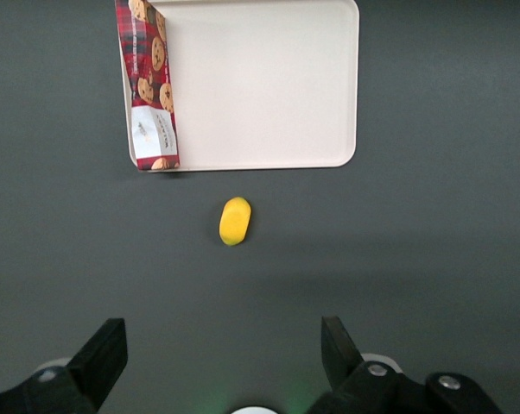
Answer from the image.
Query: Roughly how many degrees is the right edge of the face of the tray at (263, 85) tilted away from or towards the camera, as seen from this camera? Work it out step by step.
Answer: Normal (right, down, forward): [-0.02, 0.17, -0.99]
Result: 0 degrees.
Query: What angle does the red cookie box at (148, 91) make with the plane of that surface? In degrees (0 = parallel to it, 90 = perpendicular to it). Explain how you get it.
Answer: Ends: lower (158, 170); upper (138, 0)
Axis, upper to lower (right, down, forward): [0.05, 0.98, 0.21]
Other normal: [-0.02, 0.17, -0.99]
Result: 2 degrees.
